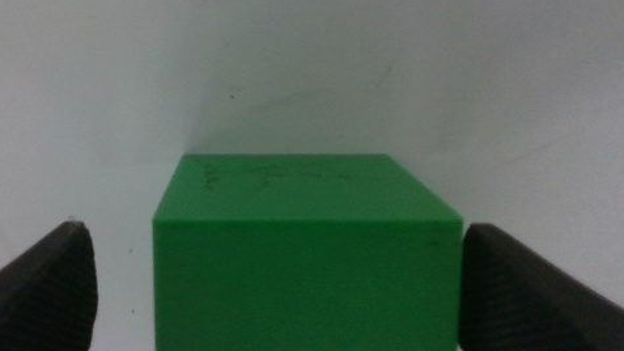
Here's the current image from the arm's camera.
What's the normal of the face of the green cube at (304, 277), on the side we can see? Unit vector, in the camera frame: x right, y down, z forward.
[0.17, 0.23, -0.96]
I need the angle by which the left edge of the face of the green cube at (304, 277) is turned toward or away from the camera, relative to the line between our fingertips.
toward by 3°
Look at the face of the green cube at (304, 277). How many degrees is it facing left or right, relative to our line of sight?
right by 9°
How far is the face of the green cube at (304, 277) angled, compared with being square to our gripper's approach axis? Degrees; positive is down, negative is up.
-13
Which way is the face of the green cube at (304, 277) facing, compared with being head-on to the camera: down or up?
down
